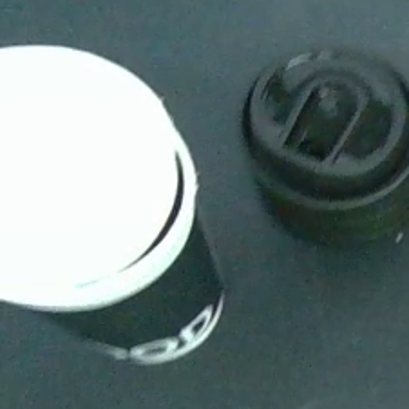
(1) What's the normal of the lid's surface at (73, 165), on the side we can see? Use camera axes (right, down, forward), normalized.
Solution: x=-0.25, y=-0.42, z=-0.87
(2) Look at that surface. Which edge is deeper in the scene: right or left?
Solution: left
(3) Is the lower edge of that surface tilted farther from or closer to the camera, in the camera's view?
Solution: closer
